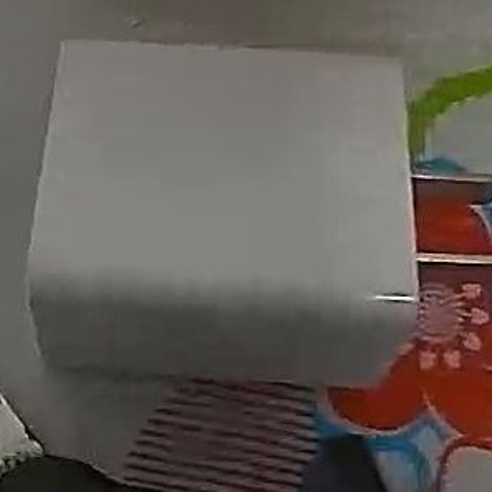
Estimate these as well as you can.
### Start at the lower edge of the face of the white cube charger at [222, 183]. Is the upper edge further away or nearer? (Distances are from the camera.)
Further away

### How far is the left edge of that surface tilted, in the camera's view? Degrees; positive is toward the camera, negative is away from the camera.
5

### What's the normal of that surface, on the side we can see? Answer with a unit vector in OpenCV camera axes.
x=0.10, y=-0.46, z=-0.88

